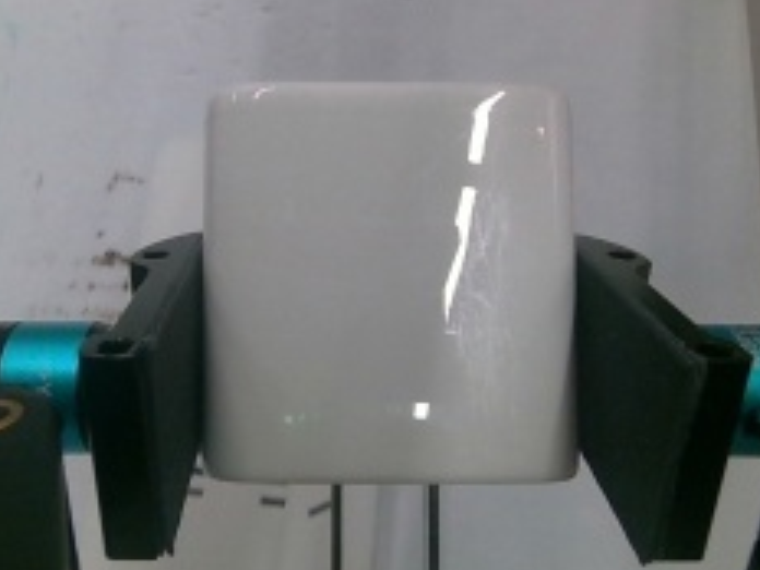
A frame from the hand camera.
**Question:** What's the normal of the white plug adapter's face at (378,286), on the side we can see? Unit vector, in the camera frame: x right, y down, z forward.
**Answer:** [0.08, -0.05, -1.00]

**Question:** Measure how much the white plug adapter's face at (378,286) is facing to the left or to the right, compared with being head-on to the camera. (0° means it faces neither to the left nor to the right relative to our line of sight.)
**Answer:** to the right by 4°

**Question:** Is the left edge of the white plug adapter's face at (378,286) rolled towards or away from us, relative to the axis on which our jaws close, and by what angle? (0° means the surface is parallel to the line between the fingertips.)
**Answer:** away from us by 1°

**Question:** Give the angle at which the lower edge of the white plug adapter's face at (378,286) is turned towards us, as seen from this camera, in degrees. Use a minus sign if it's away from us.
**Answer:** 3

